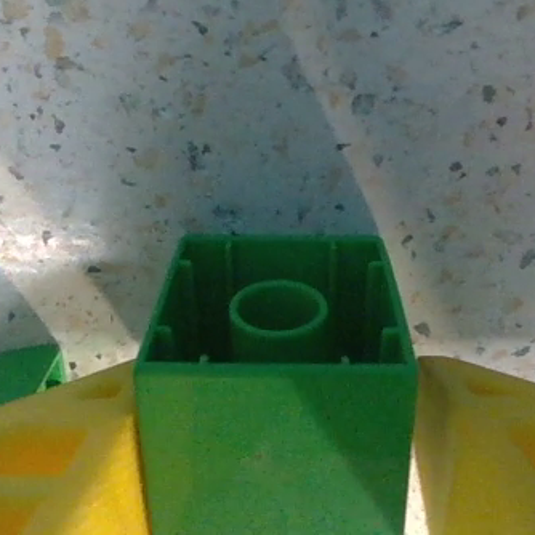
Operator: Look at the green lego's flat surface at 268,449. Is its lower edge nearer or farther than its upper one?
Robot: Farther.
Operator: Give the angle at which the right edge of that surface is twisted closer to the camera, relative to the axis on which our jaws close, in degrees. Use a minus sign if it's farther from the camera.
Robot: -1
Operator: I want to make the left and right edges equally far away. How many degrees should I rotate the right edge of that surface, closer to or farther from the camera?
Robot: 0°.
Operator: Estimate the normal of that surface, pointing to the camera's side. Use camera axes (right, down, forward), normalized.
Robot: x=0.00, y=0.50, z=-0.87
